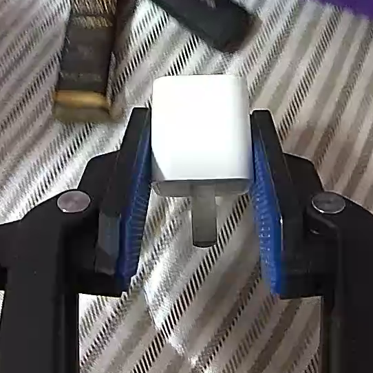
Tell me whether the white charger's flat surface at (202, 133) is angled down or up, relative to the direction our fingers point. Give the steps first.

Normal (right, down, forward): (-0.06, -0.13, -0.99)
Fingers: (0.03, -0.62, 0.79)
Result: up

